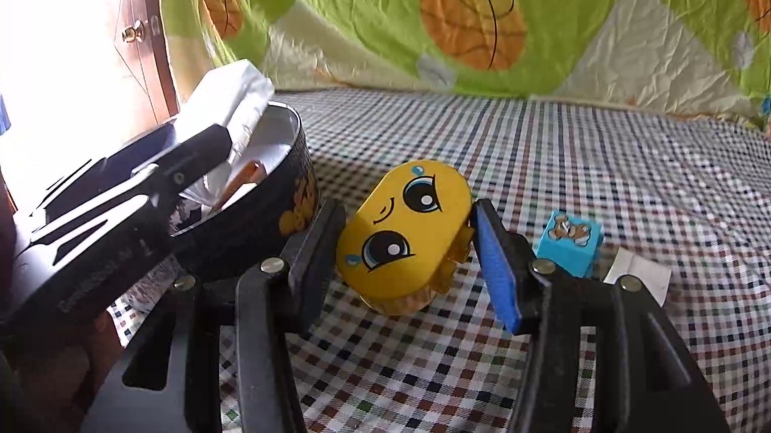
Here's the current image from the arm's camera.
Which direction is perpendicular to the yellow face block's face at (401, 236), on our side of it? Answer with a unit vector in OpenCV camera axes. x=-0.16, y=-0.56, z=-0.82
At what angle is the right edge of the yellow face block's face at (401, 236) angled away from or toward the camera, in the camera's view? Toward by 8°.
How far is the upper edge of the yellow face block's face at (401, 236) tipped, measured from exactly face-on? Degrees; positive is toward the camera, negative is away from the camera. -30
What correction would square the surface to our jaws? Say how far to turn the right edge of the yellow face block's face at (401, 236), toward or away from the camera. Turn it away from the camera by 6°.
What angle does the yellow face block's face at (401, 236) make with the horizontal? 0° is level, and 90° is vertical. 14°.
